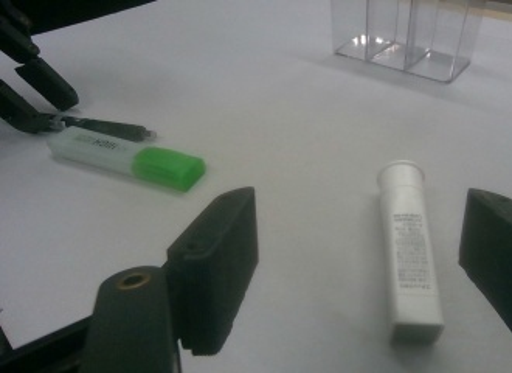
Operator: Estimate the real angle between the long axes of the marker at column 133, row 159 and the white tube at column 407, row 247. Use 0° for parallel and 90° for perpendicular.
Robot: 72 deg.
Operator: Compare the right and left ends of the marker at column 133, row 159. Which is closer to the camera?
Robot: Right.
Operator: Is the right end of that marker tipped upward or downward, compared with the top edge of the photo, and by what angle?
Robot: Down by 14 deg.
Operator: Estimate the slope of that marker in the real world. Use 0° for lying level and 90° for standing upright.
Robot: 0 deg.
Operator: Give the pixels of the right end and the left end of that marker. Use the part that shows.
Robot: column 202, row 177 and column 49, row 138
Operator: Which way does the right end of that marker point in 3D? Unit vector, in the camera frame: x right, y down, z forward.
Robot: (0.86, 0.22, -0.47)
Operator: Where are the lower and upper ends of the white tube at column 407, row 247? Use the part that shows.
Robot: column 419, row 342 and column 396, row 161
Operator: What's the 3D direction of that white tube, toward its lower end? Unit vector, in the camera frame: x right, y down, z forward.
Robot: (-0.19, 0.73, -0.66)
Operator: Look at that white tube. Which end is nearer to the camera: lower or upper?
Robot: Lower.
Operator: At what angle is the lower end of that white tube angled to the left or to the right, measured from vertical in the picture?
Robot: Right by 7 deg.
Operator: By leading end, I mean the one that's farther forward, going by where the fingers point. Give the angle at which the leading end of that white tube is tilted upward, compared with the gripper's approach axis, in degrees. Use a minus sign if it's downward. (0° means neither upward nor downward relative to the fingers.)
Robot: 30
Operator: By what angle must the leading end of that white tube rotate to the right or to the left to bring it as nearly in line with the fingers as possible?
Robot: Turn it left by 3 deg.
